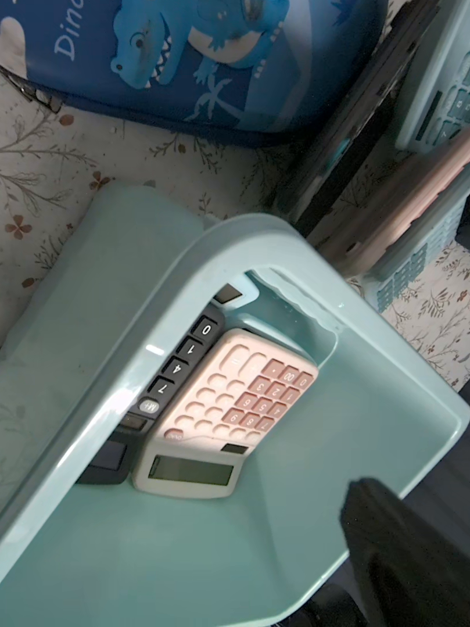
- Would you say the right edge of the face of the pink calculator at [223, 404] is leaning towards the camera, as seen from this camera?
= no
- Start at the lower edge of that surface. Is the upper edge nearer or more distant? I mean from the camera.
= nearer
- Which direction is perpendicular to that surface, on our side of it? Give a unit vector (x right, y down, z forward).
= (0.49, 0.57, -0.65)
